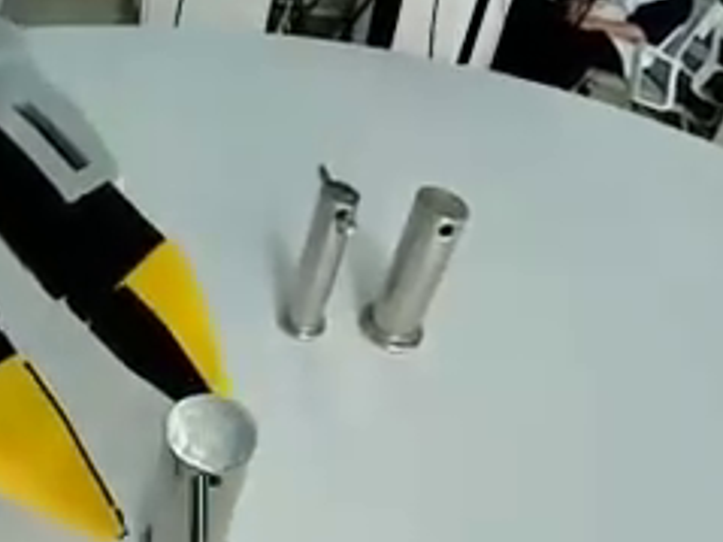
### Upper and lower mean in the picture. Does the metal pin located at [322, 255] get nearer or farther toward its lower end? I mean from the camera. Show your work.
Ends: lower [296, 337]; upper [347, 172]
Axis, upper to lower (right, down, forward): [-0.29, 0.74, 0.60]
Result: farther

